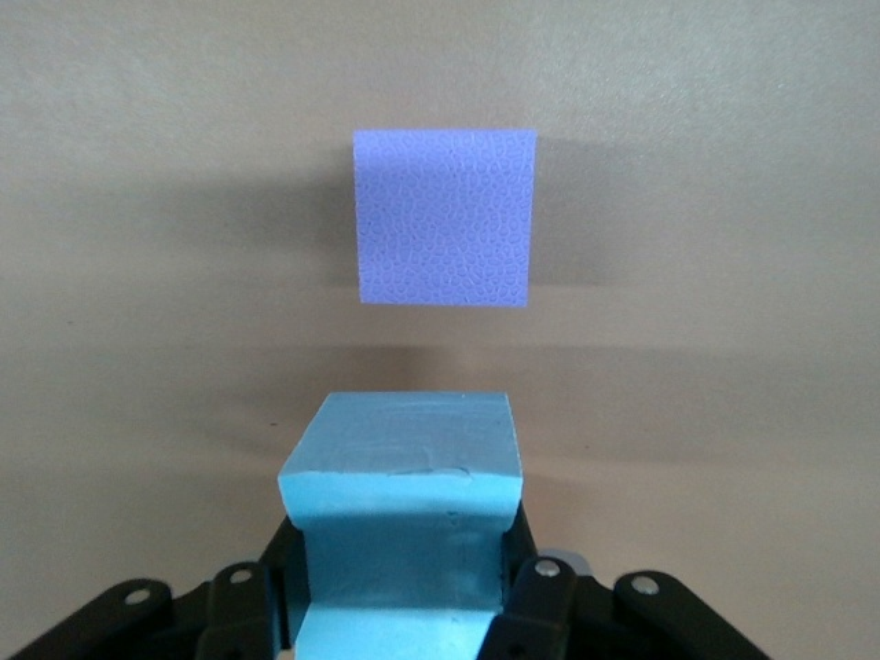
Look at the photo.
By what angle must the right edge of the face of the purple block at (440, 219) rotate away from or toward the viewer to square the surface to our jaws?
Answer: Turn it away from the viewer by 6°
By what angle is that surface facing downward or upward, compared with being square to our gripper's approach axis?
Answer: Down by 13°
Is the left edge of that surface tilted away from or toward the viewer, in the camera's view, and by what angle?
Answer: Away by 6°
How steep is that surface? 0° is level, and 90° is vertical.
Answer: 1°
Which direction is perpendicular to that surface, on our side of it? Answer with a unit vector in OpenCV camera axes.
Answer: [-0.10, 0.32, -0.94]
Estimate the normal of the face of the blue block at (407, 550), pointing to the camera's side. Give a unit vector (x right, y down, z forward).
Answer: [-0.07, 0.22, -0.97]
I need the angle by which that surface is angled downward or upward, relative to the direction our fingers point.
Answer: Down by 6°
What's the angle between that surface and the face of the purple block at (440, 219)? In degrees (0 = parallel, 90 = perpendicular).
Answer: 6°
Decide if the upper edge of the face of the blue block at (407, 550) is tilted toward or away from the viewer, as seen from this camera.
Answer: Toward
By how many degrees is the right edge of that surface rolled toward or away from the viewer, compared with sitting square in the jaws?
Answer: Toward by 4°
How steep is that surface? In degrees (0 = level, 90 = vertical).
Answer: 7°
